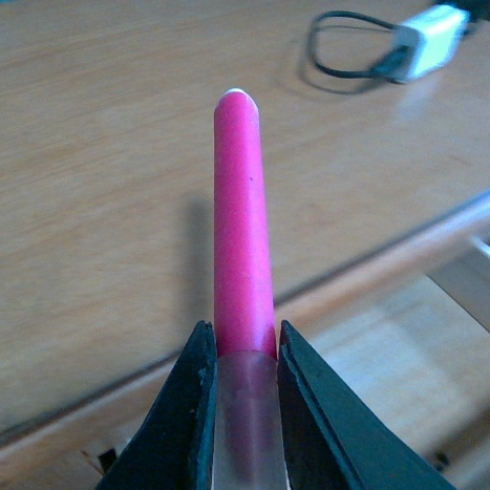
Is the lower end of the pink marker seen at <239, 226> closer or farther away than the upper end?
closer
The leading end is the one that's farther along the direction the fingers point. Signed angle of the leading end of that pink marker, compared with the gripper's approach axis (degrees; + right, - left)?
1
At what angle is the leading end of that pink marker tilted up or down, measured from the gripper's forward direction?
27° up
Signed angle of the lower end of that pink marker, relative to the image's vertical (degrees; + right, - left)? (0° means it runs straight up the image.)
2
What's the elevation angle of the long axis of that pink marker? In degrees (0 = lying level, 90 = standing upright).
6°
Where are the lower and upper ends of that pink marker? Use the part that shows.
<244, 358> and <234, 89>
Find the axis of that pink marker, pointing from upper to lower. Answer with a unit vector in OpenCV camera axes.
(0.04, 0.82, -0.57)
